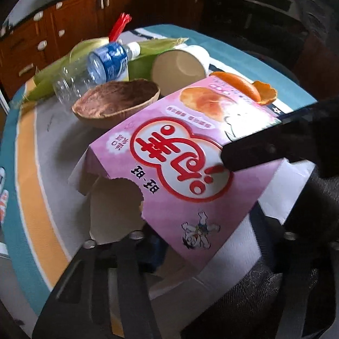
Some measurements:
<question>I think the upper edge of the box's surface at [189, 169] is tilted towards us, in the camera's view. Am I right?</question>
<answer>No.</answer>
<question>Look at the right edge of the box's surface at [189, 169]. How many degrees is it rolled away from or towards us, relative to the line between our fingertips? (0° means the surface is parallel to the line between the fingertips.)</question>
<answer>Away from us by 10 degrees.</answer>
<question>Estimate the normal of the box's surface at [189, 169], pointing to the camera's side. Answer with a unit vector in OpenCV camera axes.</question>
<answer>x=-0.03, y=-0.48, z=-0.88</answer>
